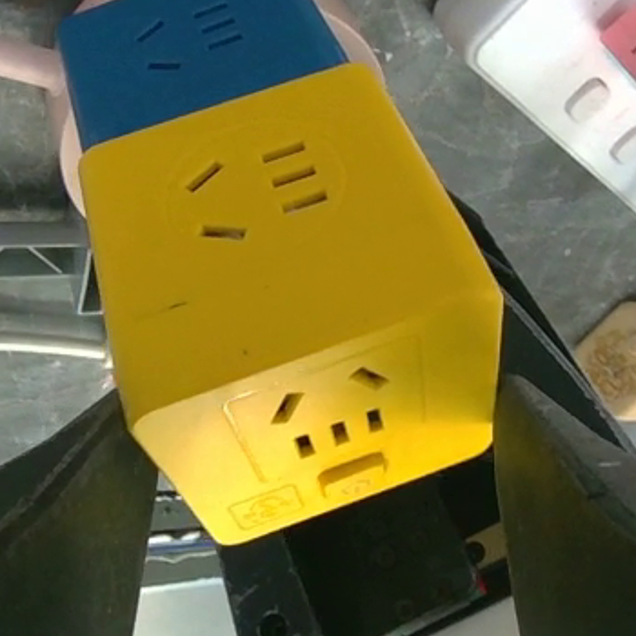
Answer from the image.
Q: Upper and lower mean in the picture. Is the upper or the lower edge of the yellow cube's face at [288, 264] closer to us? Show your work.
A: Normal (right, down, forward): [-0.16, -0.52, -0.84]
Result: lower
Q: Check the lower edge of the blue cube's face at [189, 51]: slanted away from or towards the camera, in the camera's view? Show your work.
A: Normal (right, down, forward): [-0.16, -0.54, -0.83]
Result: towards
